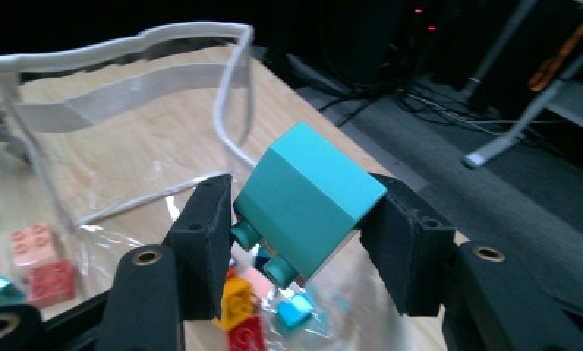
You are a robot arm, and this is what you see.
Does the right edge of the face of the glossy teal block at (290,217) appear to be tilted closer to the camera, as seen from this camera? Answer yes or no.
Yes
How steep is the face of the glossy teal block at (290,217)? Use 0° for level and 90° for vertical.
62°
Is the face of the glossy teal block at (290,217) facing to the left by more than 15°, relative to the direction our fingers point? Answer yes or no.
Yes
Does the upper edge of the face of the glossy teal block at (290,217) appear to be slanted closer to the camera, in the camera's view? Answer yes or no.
Yes
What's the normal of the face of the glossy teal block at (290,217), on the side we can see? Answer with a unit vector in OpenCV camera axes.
(-0.45, 0.14, -0.88)
